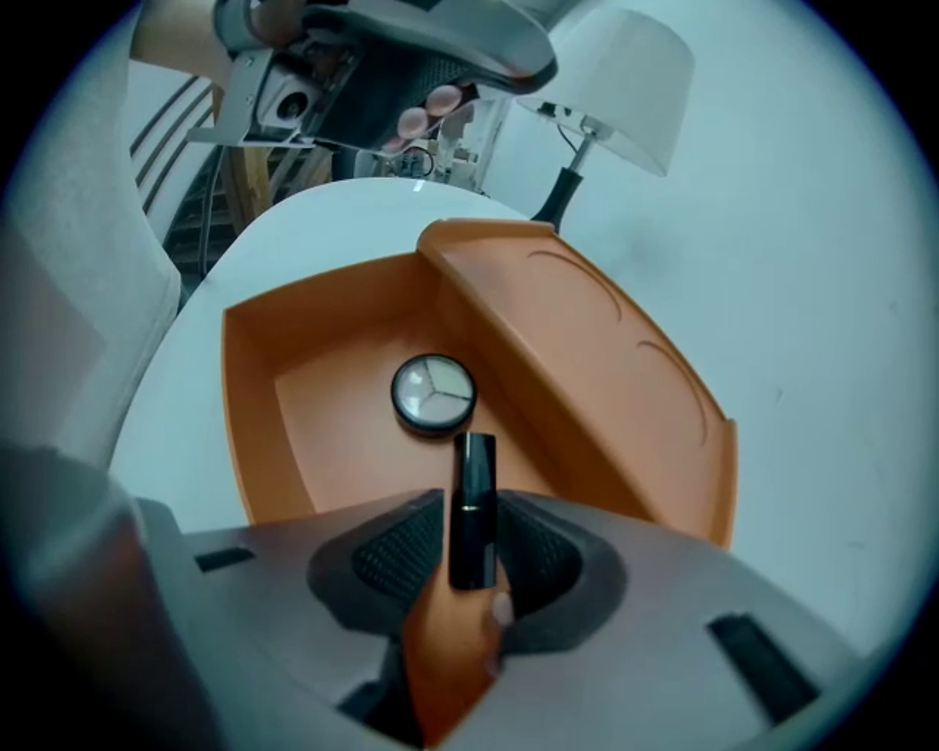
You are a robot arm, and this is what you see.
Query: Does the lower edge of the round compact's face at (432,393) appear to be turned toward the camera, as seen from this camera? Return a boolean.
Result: True
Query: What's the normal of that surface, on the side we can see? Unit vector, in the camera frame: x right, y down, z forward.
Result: [0.24, -0.47, -0.85]
